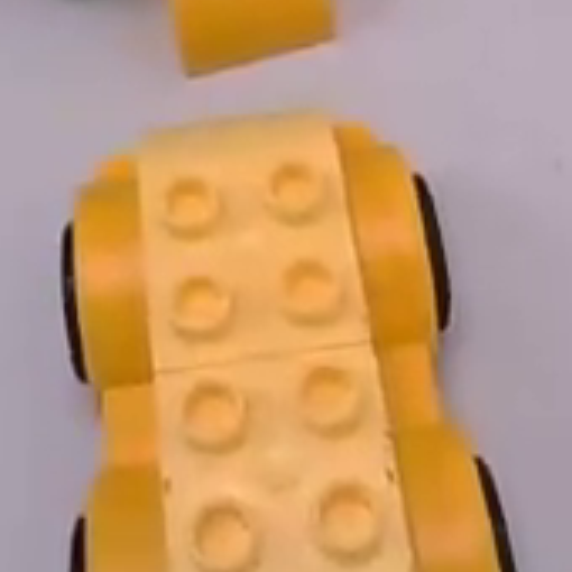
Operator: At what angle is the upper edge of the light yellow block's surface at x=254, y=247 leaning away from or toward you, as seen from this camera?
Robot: away by 25 deg
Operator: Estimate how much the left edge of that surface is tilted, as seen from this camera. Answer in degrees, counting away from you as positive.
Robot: 4
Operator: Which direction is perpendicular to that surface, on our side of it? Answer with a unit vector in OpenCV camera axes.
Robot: x=-0.05, y=-0.40, z=-0.91
